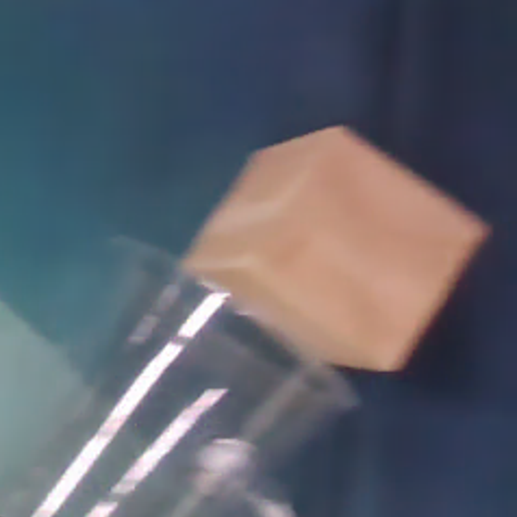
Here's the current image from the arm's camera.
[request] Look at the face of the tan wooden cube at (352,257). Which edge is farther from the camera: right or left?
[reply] Right.
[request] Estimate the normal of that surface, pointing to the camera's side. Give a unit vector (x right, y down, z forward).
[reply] (0.37, -0.05, -0.93)
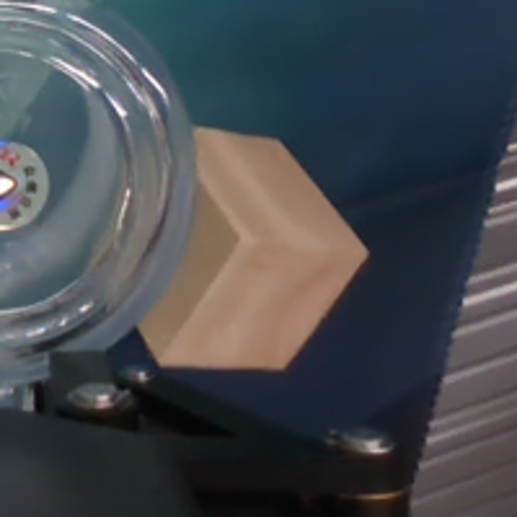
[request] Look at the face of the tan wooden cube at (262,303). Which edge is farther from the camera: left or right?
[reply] Right.
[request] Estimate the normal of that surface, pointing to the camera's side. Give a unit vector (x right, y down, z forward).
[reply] (0.48, 0.67, -0.57)
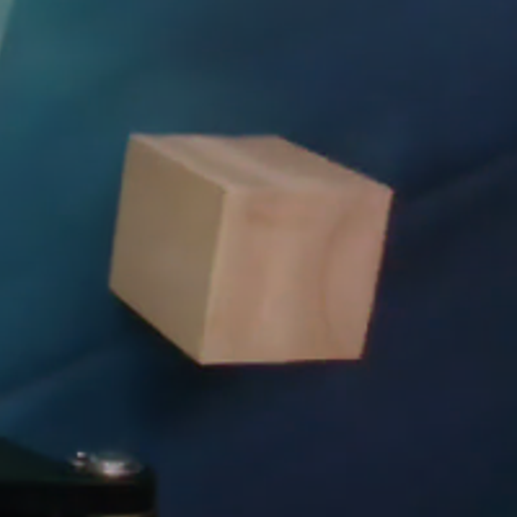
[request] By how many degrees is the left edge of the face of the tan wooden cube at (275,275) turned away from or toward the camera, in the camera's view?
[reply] 35 degrees toward.
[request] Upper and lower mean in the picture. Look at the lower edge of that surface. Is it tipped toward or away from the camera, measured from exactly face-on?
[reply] Away.
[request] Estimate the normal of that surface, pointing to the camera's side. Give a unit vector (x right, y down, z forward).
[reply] (0.54, 0.32, -0.78)
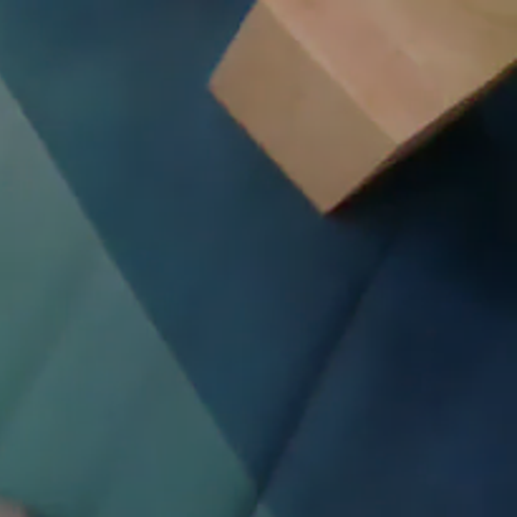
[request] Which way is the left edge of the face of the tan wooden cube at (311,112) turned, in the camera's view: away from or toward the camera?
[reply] Away.
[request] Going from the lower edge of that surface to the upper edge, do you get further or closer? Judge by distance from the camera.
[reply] Closer.
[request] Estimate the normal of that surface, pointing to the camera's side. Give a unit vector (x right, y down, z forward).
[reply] (-0.74, 0.57, -0.37)
